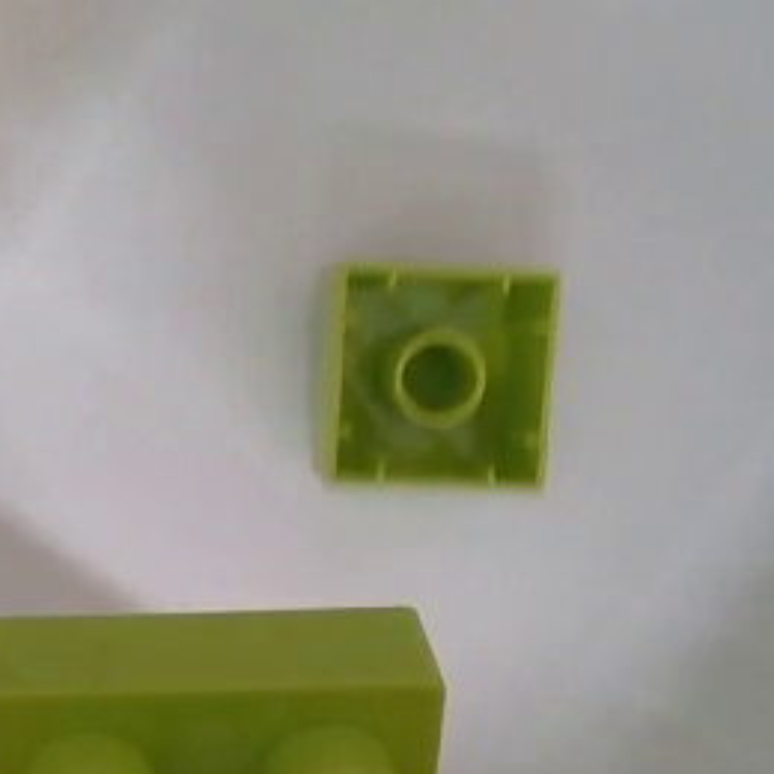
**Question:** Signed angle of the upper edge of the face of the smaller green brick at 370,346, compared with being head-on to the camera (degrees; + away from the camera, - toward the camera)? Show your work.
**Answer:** Normal (right, down, forward): x=0.12, y=0.05, z=-0.99
Result: -1

